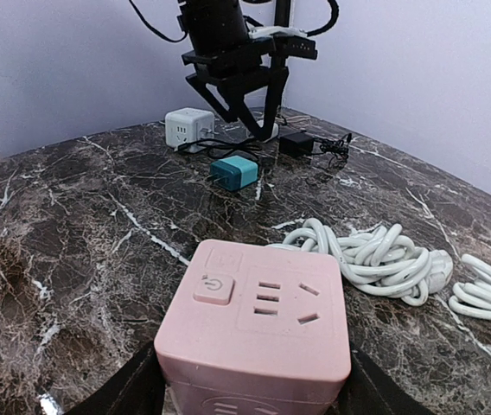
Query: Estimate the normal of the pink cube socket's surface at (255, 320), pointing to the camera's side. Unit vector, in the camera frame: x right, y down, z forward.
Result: (0.04, -0.85, -0.53)
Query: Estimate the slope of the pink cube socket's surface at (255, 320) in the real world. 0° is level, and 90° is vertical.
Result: 1 degree
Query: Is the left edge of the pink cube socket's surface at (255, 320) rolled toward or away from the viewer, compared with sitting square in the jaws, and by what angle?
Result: toward the viewer by 3 degrees
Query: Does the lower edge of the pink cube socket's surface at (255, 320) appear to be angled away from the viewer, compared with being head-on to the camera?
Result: no
